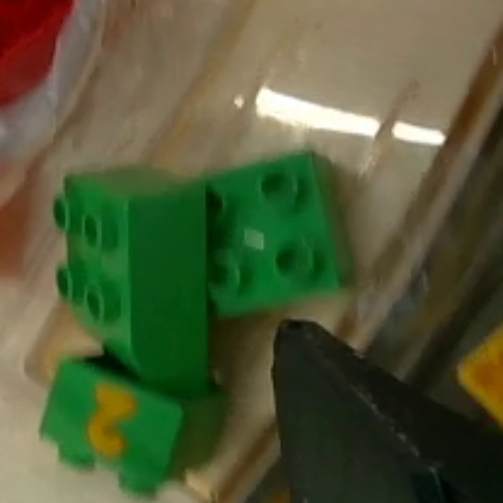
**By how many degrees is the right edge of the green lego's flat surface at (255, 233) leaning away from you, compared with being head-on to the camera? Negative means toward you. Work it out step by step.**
Normal (right, down, forward): [-0.21, -0.07, -0.97]
Result: -12

